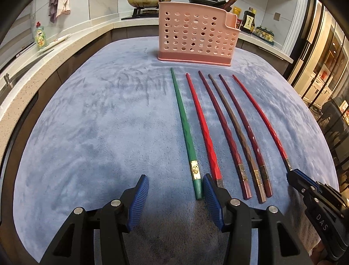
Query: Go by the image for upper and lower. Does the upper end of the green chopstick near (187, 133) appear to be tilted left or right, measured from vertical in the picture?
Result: left
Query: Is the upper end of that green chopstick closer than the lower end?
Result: no
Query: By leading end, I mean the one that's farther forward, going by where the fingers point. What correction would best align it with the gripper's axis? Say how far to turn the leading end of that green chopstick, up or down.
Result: turn it down by 41 degrees
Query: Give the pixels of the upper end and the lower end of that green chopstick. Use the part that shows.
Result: (171, 67) and (200, 199)
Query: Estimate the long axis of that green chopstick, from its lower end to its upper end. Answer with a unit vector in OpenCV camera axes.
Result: x=-0.12, y=-0.79, z=0.60
